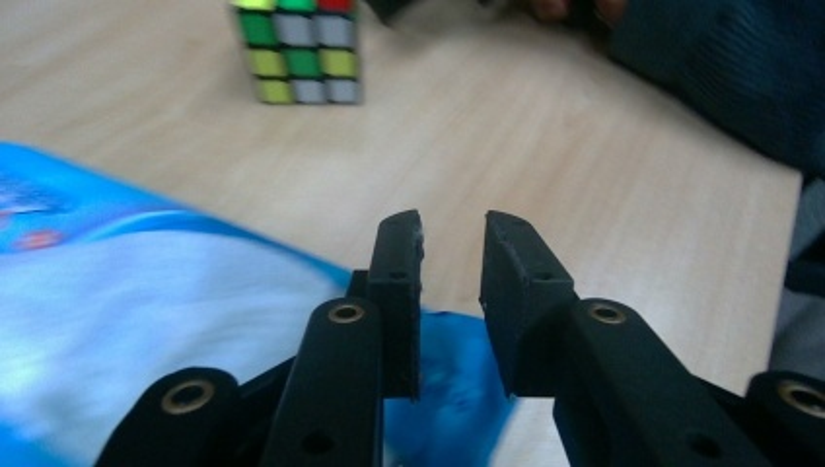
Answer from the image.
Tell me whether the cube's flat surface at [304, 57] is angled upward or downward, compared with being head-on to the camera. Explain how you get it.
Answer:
Normal (right, down, forward): (0.07, 0.80, -0.60)
Result: Downward.
